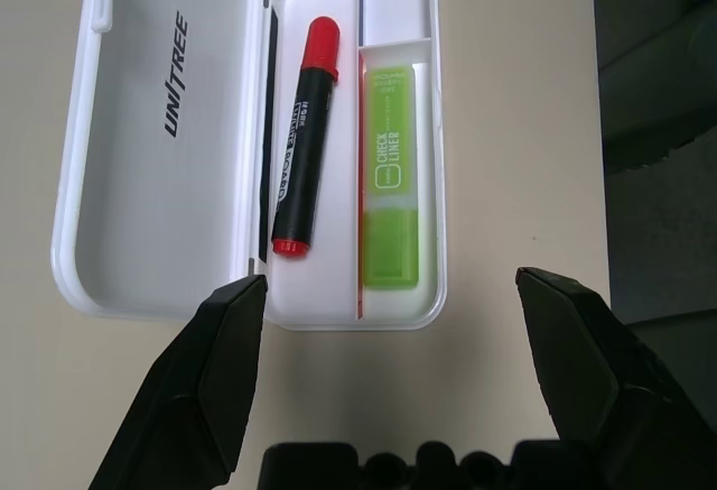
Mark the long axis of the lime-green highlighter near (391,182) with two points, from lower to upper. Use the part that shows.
(391,288) and (391,67)
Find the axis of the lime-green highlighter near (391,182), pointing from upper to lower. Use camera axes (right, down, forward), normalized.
(-0.01, 0.97, -0.24)
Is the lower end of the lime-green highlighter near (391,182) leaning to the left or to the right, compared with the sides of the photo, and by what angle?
0°
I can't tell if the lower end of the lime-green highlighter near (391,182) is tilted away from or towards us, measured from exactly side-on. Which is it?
Towards us
